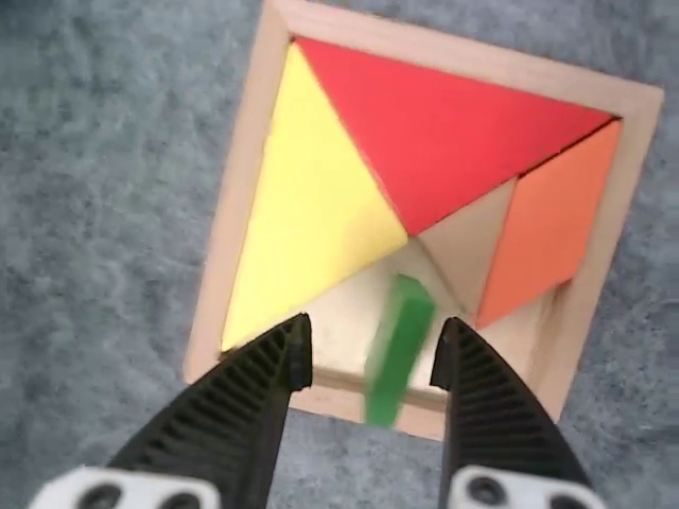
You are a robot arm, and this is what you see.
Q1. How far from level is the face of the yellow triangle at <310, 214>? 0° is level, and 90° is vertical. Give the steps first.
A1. Normal (right, down, forward): (-0.05, 0.14, -0.99)
Up: (-0.05, 0.10, -0.99)
Result: 2 degrees

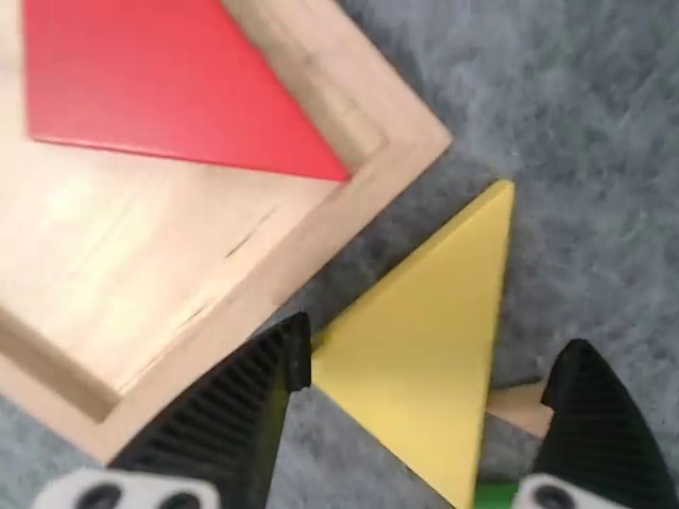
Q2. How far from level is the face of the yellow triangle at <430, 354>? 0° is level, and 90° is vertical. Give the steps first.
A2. Normal (right, down, forward): (-0.06, 0.31, -0.95)
Up: (0.00, 0.29, -0.96)
Result: 4 degrees

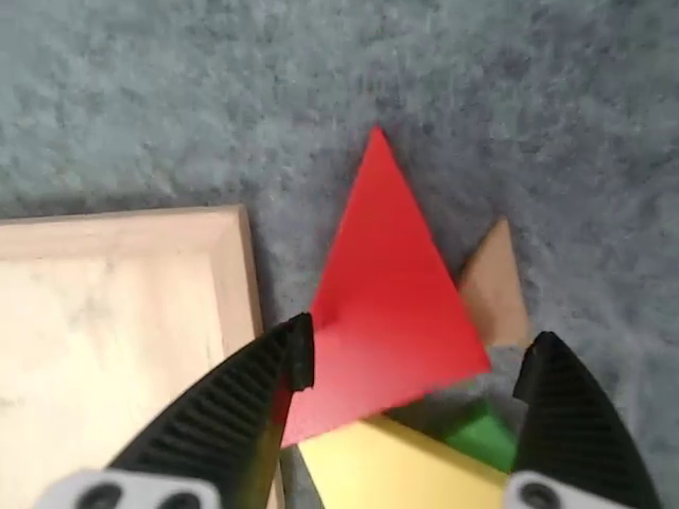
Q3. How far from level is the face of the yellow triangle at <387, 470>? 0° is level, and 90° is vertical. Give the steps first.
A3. Normal (right, down, forward): (-0.23, 0.18, -0.96)
Up: (-0.07, 0.24, -0.97)
Result: 10 degrees

